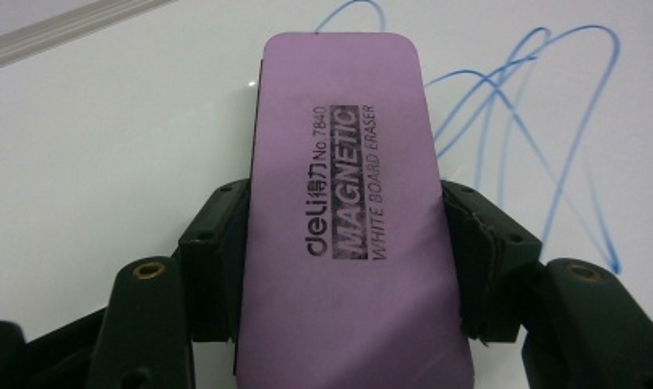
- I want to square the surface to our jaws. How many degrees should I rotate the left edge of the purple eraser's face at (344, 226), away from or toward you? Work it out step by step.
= Normal (right, down, forward): [0.06, -0.40, -0.91]
Line between the fingertips: [1.00, 0.00, 0.05]
Result: turn it away from me by 1 degree
